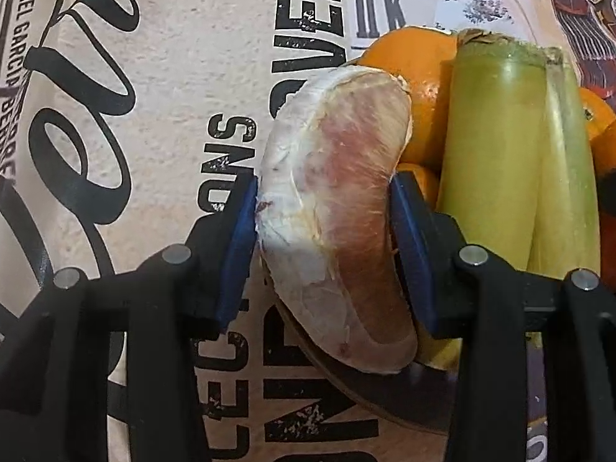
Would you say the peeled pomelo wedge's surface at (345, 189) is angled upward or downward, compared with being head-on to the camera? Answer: Upward.
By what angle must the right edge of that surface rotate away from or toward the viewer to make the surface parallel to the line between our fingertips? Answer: Turn it toward the viewer by 22 degrees.
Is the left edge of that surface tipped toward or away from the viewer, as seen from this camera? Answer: Toward the viewer.
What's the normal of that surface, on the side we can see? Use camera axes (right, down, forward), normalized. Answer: [0.34, -0.09, -0.94]
